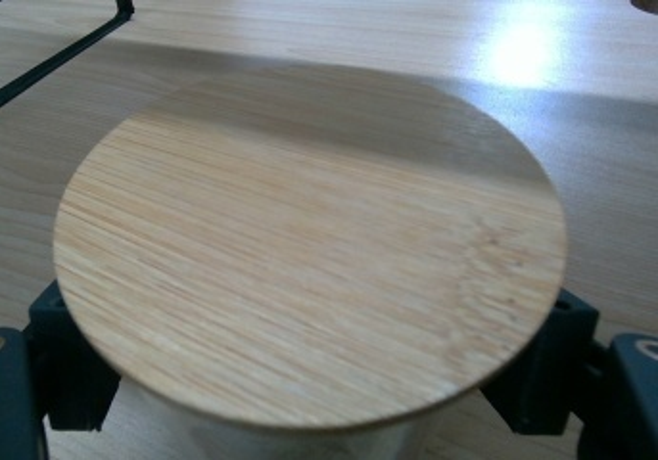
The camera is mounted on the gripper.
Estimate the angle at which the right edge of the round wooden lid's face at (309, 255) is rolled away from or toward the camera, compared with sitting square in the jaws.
toward the camera by 3 degrees

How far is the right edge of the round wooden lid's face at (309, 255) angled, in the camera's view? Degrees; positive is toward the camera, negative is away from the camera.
-4

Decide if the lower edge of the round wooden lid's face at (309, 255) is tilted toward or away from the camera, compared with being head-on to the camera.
toward the camera

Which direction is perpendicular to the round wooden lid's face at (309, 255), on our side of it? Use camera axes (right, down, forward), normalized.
x=0.09, y=-0.66, z=-0.75

